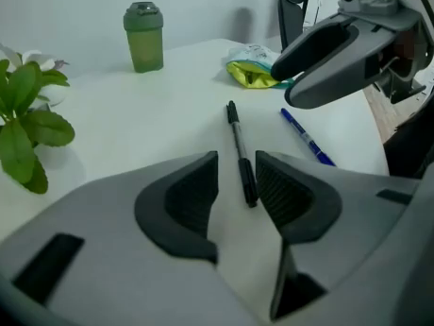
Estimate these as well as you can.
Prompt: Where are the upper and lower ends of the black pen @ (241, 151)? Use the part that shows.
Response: (229, 101) and (255, 206)

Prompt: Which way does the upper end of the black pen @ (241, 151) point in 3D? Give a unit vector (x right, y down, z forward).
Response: (-0.08, -0.87, 0.49)

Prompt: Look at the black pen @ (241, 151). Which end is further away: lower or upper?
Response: The upper end.

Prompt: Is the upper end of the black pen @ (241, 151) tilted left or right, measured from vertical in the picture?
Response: Left.

